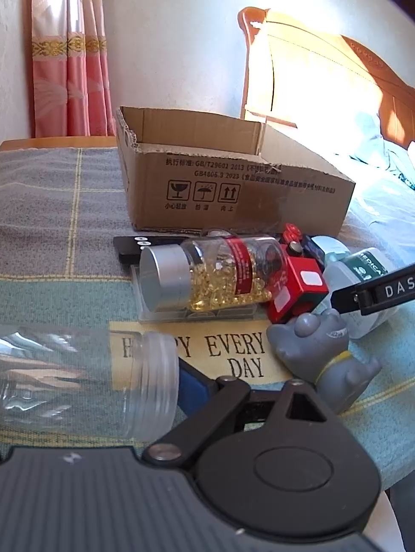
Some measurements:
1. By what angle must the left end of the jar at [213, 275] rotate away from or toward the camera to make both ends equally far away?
Turn it away from the camera by 27°.
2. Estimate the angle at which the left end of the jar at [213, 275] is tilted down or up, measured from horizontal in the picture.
Down by 7°.
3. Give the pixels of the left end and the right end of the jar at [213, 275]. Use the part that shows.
[140, 284] and [285, 265]
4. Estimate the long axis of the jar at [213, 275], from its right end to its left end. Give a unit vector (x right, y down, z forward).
x=-0.90, y=0.12, z=-0.41
